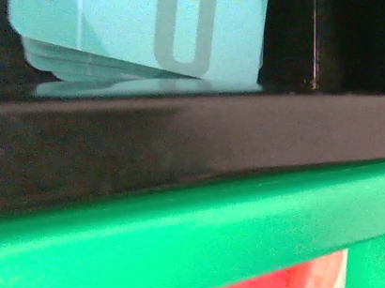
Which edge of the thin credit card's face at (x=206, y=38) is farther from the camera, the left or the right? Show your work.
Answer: Normal (right, down, forward): [0.31, 0.09, -0.95]
Result: Right
